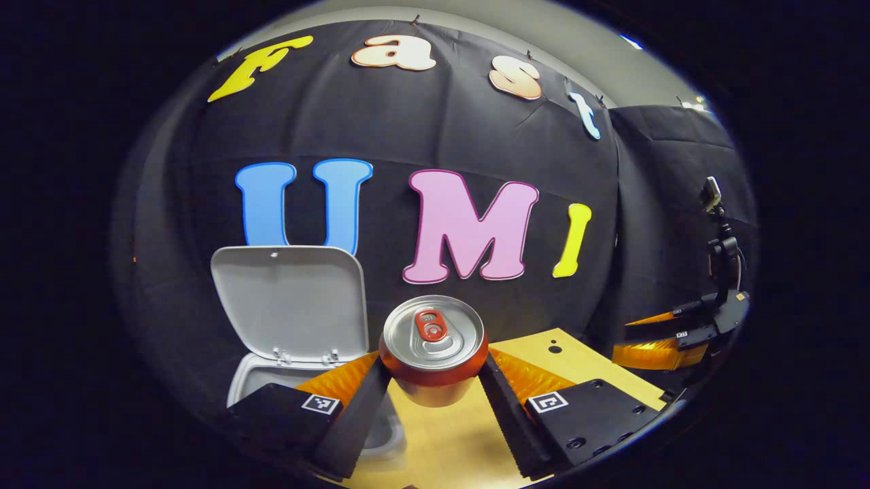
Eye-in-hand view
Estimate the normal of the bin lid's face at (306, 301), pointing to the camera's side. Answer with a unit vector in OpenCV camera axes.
(0.34, 0.28, -0.90)
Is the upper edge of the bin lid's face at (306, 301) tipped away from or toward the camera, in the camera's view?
toward
